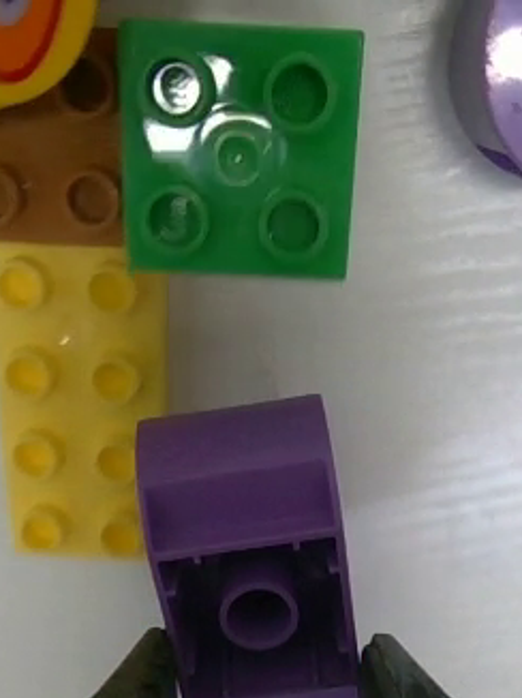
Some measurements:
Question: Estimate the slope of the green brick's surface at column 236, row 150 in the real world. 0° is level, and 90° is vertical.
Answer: 10°

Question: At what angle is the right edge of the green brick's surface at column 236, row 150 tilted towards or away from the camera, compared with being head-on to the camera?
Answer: 3° away

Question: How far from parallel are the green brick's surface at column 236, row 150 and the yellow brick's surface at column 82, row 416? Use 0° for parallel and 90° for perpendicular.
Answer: 8°

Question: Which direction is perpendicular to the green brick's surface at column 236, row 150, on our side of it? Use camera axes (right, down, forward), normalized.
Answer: (0.08, 0.15, -0.98)

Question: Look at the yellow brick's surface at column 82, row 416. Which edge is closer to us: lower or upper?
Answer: upper

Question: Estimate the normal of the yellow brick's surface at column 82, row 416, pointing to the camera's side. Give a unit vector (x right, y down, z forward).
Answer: (0.03, 0.29, -0.96)

